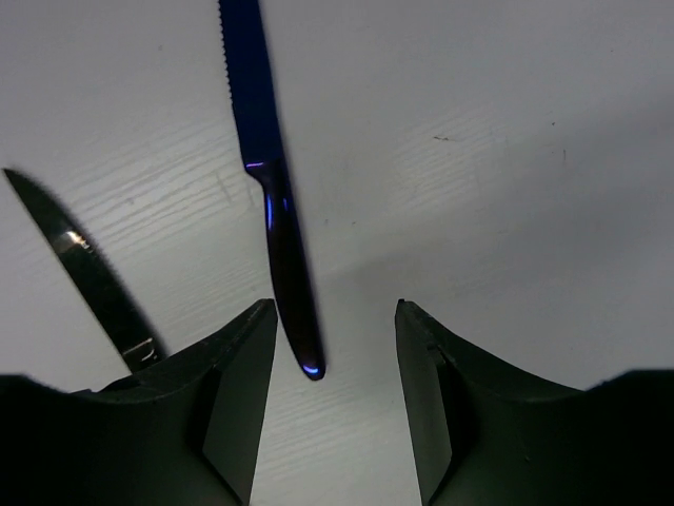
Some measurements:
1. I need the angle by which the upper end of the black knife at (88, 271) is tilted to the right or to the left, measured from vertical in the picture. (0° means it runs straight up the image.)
to the left by 35°
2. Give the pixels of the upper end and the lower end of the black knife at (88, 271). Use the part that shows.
(14, 165) and (153, 365)
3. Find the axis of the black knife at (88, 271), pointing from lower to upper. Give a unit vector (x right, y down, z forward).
x=-0.53, y=-0.84, z=-0.09
